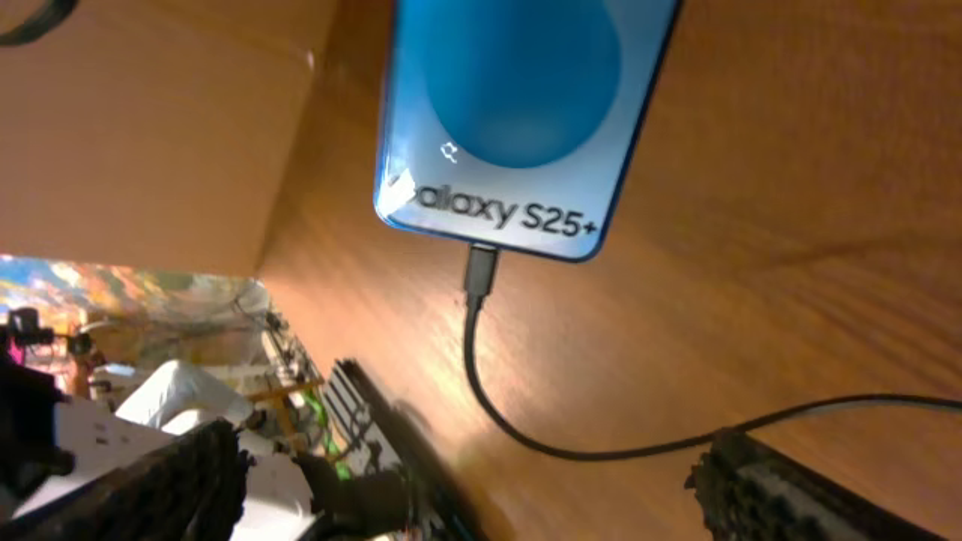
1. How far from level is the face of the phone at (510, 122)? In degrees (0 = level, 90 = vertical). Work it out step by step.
Normal (right, down, forward): x=-0.12, y=0.45, z=-0.89
Up: x=-0.68, y=-0.09, z=-0.72
Result: 47°
